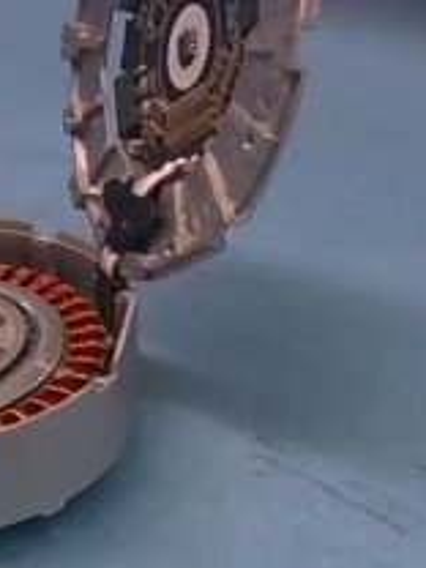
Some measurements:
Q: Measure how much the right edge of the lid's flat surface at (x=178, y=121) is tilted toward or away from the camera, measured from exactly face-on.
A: toward by 43°
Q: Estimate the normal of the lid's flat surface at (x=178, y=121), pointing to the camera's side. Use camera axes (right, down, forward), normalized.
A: (-0.66, -0.02, -0.75)
